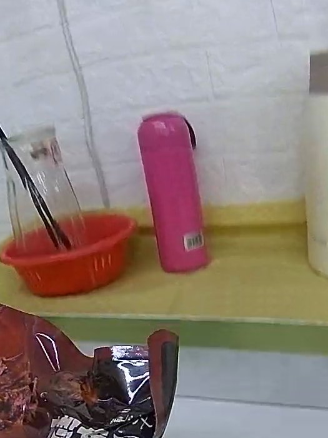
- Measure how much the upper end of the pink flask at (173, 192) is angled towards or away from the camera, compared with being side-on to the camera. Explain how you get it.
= Ends: upper (160, 113); lower (184, 271)
Axis, lower to upper (right, down, forward): [-0.14, -0.97, -0.19]
Result: 8 degrees towards the camera
